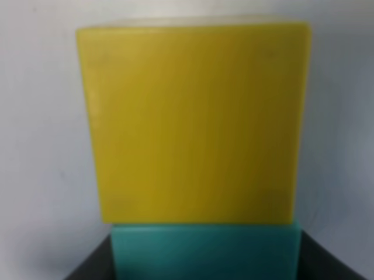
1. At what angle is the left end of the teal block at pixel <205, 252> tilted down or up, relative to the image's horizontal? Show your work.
Ends: left <110, 253>; right <302, 251>
Result: 1° down
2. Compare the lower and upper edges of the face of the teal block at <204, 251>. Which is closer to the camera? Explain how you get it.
Normal (right, down, forward): (-0.03, 0.34, -0.94)
Result: The upper edge
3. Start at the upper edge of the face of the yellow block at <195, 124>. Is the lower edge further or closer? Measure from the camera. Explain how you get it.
Normal (right, down, forward): (-0.02, 0.36, -0.93)
Result: Further
